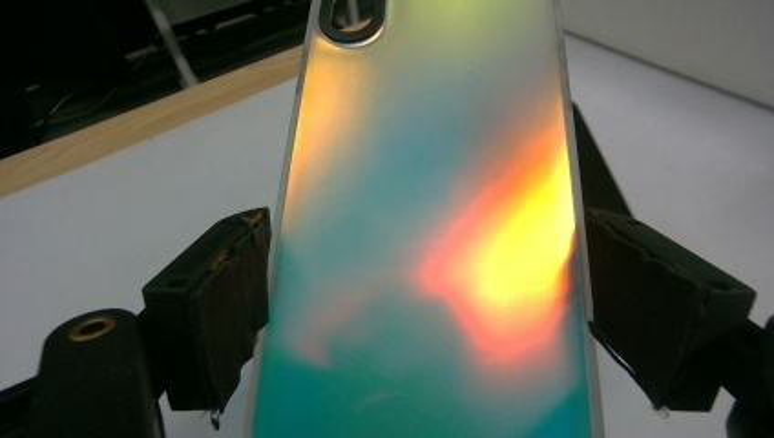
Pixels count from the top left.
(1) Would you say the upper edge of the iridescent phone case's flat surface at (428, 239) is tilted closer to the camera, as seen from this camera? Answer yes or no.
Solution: no
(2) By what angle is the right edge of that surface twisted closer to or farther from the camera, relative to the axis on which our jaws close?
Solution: 0 degrees
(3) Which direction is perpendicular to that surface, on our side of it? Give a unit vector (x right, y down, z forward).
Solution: x=-0.01, y=-0.21, z=-0.98
